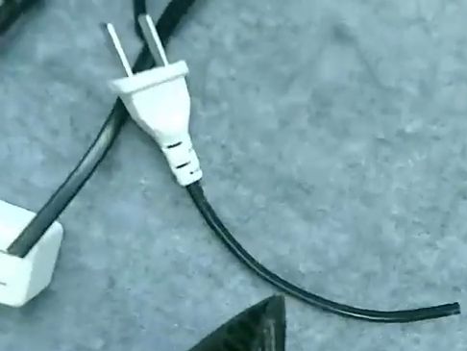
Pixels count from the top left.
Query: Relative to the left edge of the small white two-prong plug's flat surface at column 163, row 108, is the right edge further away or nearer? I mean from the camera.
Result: Further away
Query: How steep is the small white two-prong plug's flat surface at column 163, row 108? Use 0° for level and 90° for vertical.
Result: 26 deg
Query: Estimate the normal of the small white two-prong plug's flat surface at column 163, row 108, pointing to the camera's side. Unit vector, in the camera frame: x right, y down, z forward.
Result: [0.31, 0.25, -0.91]
